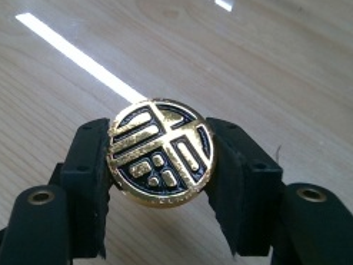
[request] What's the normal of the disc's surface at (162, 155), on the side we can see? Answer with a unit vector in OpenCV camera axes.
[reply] x=0.03, y=-0.47, z=-0.88
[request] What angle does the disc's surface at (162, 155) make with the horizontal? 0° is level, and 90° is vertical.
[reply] 6 deg.
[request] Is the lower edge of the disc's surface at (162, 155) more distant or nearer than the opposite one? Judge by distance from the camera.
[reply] Nearer.
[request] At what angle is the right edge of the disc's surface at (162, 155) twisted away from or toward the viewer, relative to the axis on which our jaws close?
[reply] 6 deg toward the viewer.
